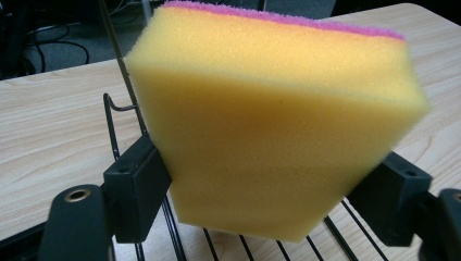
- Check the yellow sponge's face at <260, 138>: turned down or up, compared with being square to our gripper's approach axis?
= down
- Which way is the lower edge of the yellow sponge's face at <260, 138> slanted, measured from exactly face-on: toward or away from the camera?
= away from the camera
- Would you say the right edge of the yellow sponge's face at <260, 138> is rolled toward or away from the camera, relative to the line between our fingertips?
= toward the camera
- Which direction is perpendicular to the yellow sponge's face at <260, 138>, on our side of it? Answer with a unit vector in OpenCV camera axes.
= [-0.15, 0.75, -0.64]
